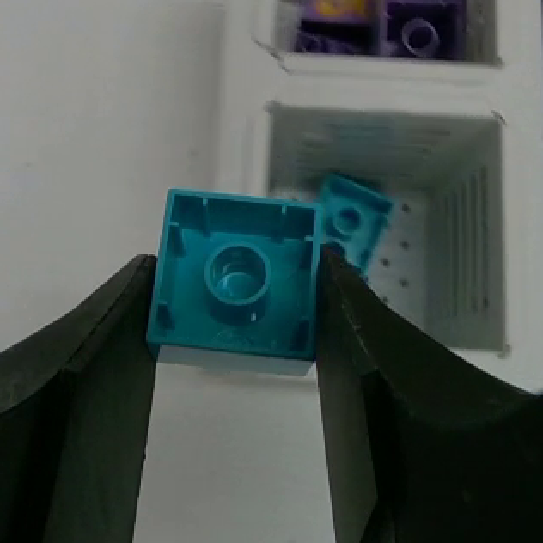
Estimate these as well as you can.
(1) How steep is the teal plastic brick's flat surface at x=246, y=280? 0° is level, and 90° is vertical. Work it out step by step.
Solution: Normal (right, down, forward): [0.01, -0.37, -0.93]
Up: [0.02, -0.10, -0.99]
Result: 16 deg
